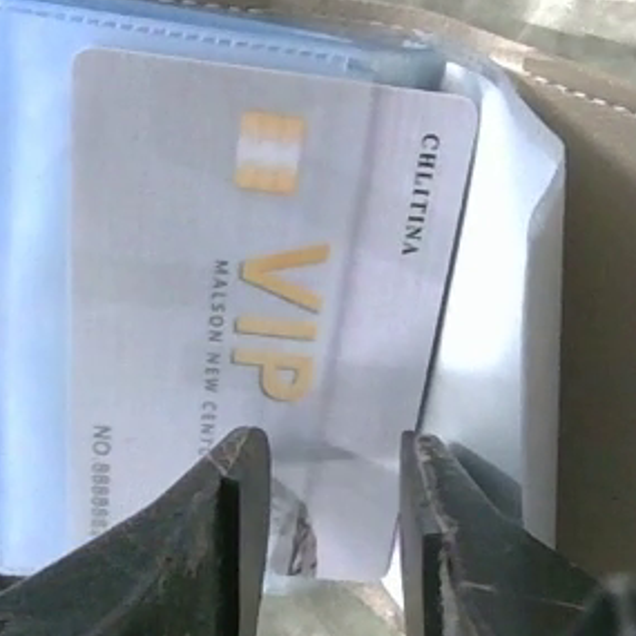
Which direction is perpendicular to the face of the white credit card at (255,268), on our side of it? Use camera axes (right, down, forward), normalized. (-0.03, 0.47, -0.88)
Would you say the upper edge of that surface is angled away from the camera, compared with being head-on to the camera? no
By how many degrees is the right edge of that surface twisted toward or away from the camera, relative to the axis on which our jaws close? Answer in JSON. {"direction": "away", "degrees": 1}
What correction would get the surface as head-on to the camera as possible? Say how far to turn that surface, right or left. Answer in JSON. {"turn": "right", "degrees": 6}
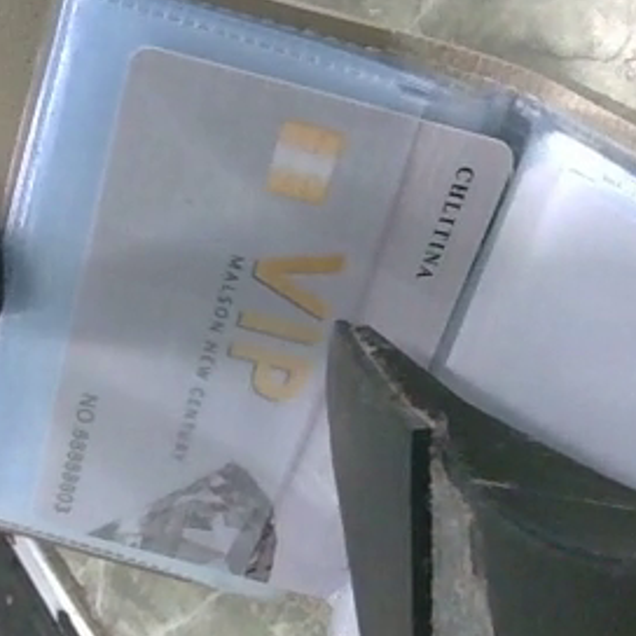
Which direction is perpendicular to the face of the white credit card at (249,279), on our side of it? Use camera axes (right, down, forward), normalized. (-0.08, 0.49, -0.87)
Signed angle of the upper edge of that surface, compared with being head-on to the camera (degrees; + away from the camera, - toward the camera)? -27
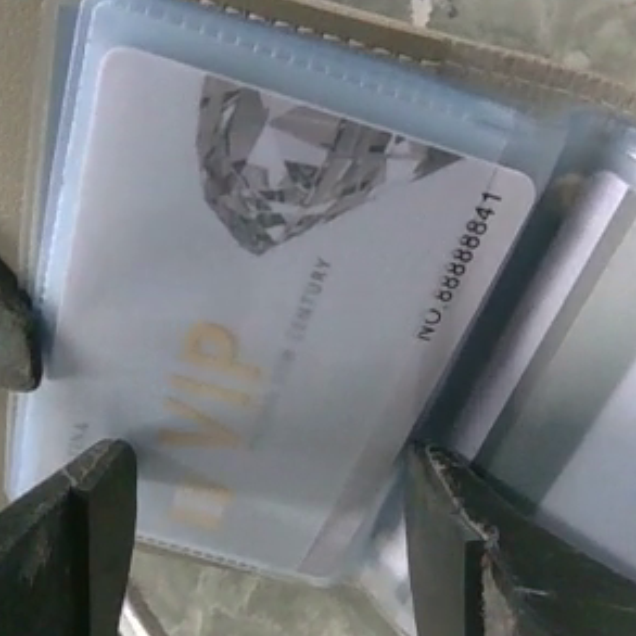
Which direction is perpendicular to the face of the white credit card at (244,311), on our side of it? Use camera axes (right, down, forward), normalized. (-0.04, 0.54, -0.84)
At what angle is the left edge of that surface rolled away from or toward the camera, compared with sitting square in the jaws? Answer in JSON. {"direction": "away", "degrees": 3}
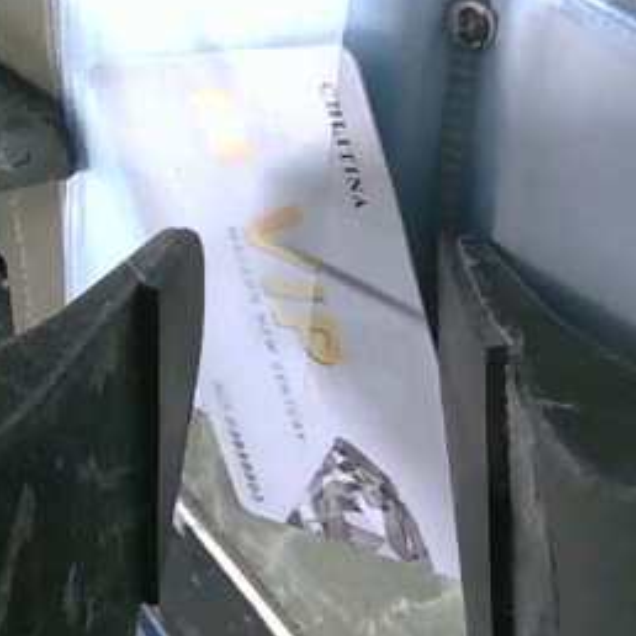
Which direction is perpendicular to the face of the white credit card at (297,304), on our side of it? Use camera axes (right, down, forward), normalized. (-0.62, 0.48, -0.62)
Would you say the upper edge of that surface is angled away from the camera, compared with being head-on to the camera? no
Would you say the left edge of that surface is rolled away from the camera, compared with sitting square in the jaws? yes
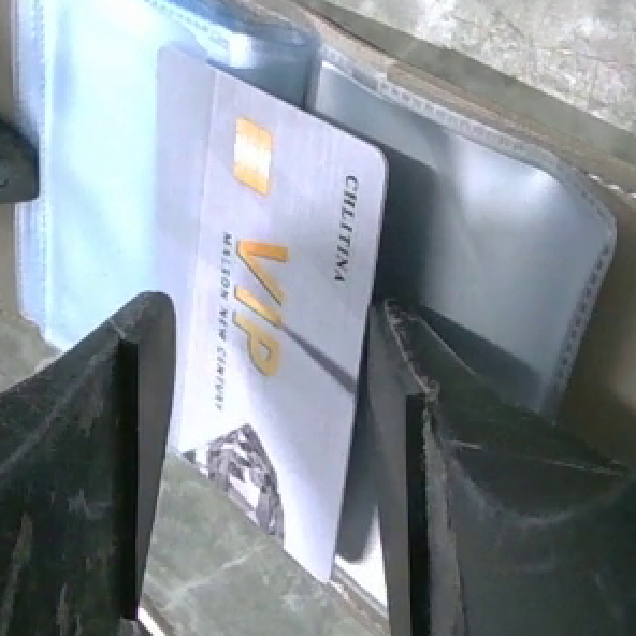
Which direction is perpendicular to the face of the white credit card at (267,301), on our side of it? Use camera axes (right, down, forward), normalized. (-0.69, 0.32, -0.65)
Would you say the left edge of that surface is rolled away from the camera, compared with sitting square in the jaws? yes
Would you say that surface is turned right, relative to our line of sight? no
